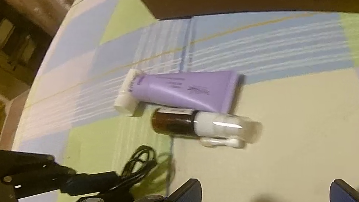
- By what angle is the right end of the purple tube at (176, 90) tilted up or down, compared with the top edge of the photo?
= Down by 3 deg.
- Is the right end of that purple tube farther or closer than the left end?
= Closer.
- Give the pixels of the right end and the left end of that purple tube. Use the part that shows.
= (238, 93) and (114, 87)
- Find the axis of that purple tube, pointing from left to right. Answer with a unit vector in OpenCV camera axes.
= x=0.83, y=0.06, z=-0.55
